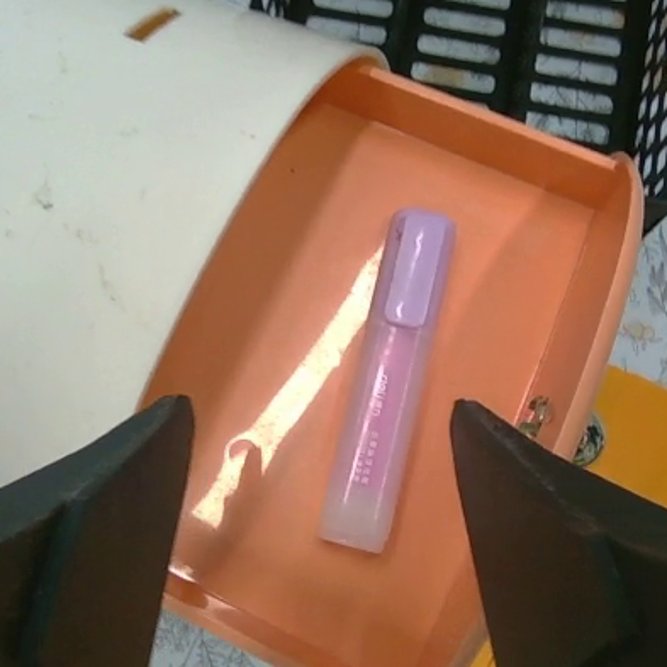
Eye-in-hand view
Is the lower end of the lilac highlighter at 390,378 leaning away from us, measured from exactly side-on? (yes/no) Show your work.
Ends: lower 349,547; upper 430,211
Axis, upper to lower (right, down, forward): [-0.25, 0.94, -0.22]
Result: no
